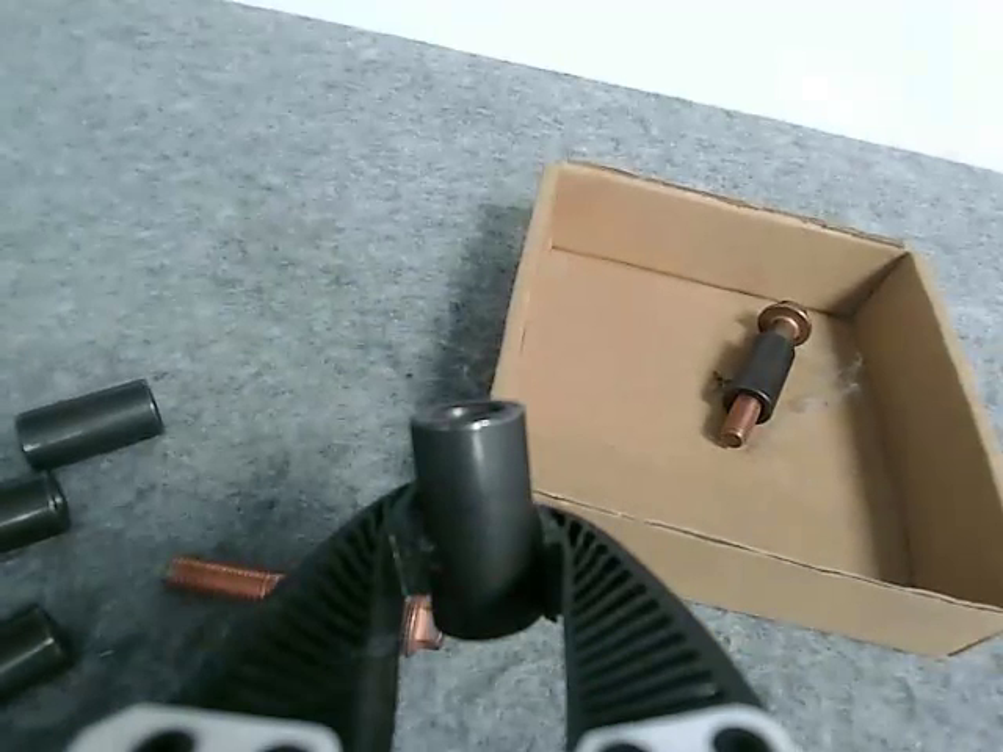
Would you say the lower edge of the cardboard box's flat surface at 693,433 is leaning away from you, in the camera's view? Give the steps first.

Normal (right, down, forward): [0.16, -0.65, -0.75]
Result: No.

